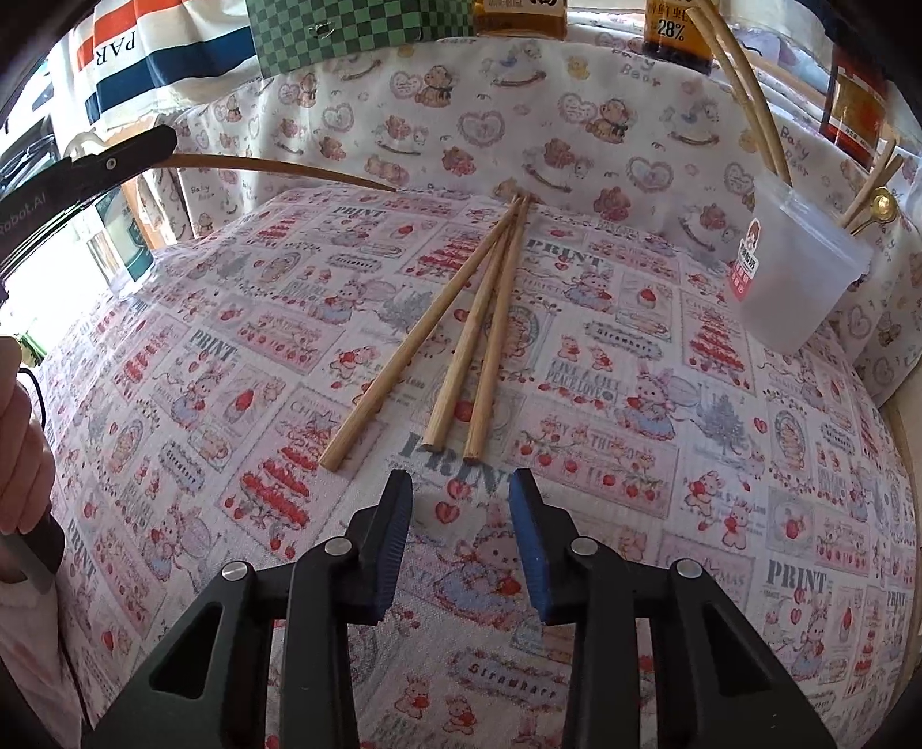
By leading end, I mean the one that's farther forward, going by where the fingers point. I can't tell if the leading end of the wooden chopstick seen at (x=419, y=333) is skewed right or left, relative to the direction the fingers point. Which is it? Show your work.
Ends: upper (x=520, y=203); lower (x=326, y=469)
Axis, lower to upper (right, down, forward): [0.42, -0.73, 0.54]
Fingers: [0.00, -0.22, 0.98]
Result: Right
